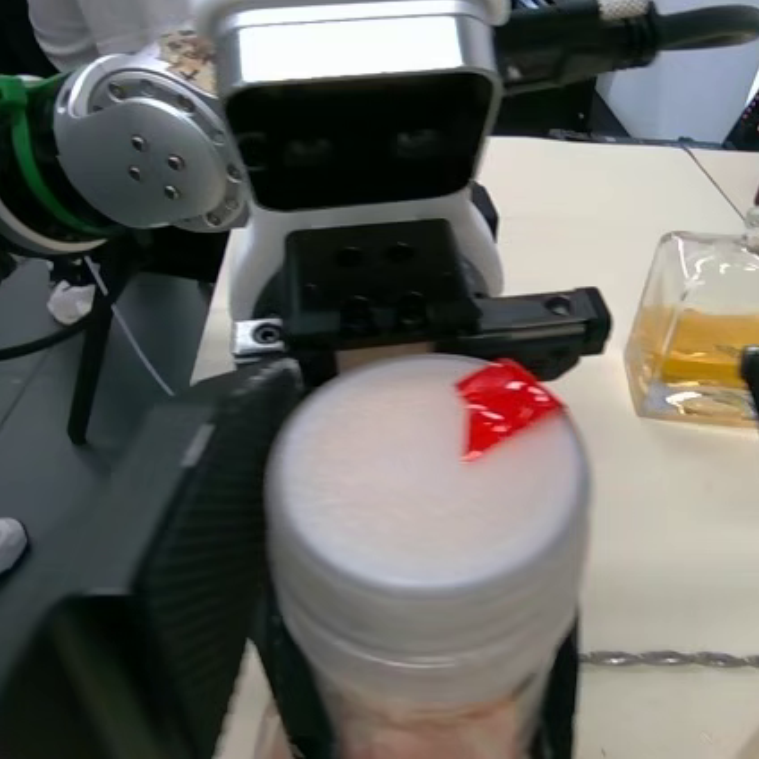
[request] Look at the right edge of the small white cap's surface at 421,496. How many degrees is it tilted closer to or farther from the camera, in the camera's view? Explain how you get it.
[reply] Normal (right, down, forward): x=-0.04, y=-0.70, z=-0.71
Result: 0°.
